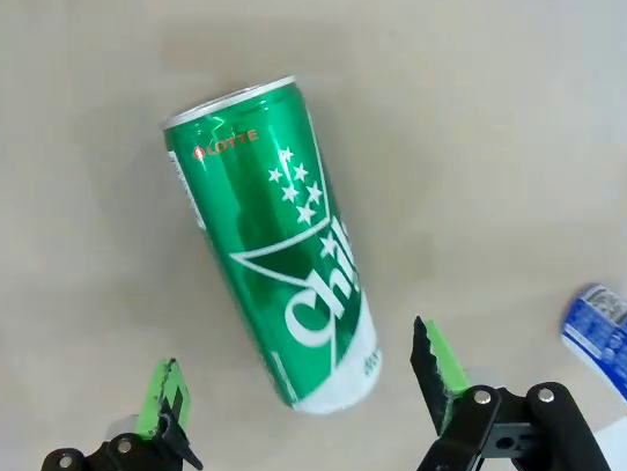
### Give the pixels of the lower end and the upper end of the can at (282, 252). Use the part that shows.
(344, 407) and (220, 96)

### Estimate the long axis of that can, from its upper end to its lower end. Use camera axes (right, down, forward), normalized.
x=0.32, y=0.88, z=0.34

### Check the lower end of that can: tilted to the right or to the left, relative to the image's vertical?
right

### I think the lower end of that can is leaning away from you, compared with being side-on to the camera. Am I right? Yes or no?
yes

